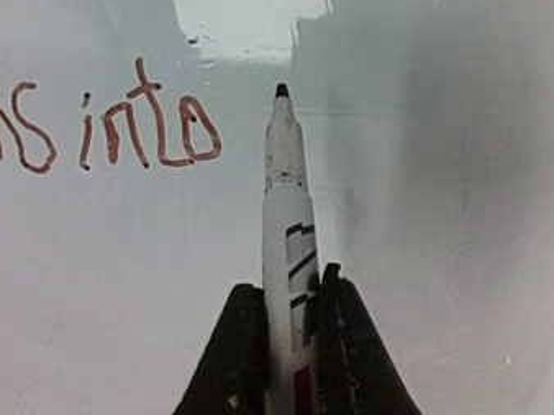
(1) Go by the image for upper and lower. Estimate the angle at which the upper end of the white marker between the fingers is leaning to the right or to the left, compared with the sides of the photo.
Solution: left by 2 deg
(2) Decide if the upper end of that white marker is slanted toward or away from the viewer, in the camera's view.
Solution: away
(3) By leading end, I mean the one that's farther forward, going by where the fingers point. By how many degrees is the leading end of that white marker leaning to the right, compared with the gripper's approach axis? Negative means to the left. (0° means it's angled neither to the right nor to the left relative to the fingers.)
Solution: -1
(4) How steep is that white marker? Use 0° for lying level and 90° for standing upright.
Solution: 15 deg
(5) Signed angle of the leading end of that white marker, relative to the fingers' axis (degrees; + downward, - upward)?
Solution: -2
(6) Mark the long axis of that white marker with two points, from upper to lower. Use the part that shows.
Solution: column 285, row 84 and column 295, row 414
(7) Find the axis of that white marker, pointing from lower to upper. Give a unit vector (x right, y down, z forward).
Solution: x=0.00, y=-0.73, z=0.69
